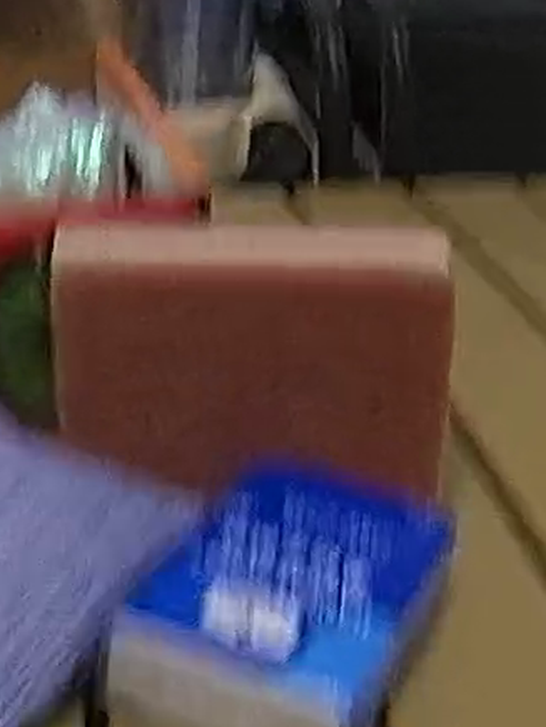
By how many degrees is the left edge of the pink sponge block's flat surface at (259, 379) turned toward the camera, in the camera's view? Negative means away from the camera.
8
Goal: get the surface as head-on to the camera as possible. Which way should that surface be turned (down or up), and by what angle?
Turn it 21° up.
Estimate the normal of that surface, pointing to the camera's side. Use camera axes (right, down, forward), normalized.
x=0.13, y=0.34, z=-0.93
